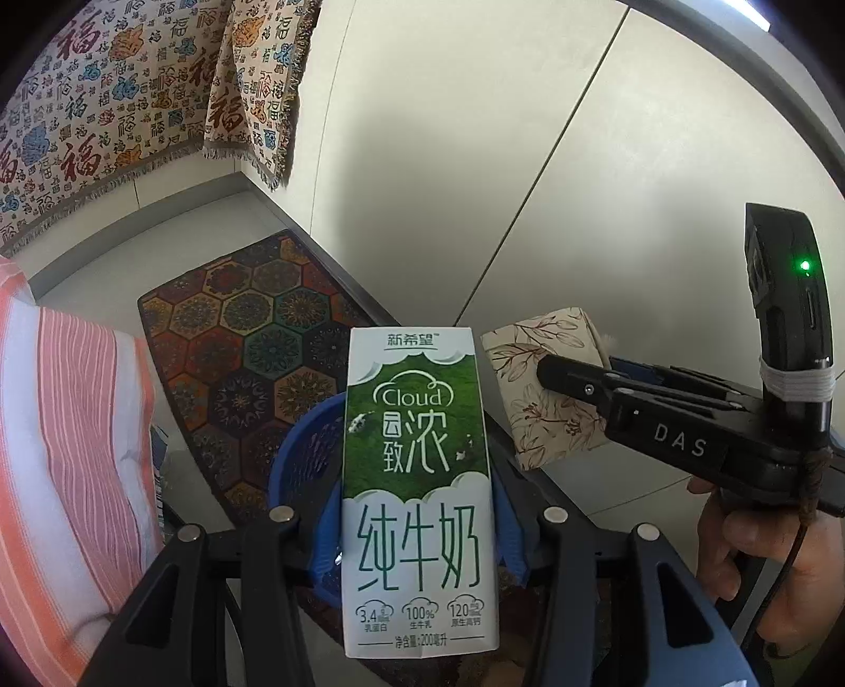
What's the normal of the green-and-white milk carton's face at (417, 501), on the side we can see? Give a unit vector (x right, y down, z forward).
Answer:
[0.09, -0.55, -0.83]
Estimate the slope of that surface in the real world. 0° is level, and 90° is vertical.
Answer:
13°
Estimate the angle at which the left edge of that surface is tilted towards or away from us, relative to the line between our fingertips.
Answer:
towards us by 3°
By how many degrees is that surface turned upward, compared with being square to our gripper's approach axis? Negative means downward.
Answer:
45
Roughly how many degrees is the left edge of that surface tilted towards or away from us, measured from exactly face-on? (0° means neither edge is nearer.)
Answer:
towards us by 4°
